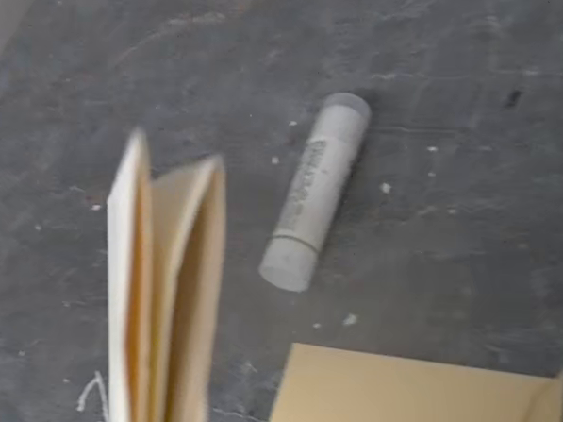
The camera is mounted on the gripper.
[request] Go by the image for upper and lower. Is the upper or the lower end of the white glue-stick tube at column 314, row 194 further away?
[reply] upper
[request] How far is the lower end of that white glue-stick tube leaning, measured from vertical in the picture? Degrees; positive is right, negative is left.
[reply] -20
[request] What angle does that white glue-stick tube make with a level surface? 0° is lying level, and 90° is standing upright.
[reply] 1°
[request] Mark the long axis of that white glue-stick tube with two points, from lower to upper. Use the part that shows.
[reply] column 280, row 288 and column 351, row 93
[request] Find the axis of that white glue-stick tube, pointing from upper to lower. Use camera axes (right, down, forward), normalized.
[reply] (-0.32, 0.85, -0.43)
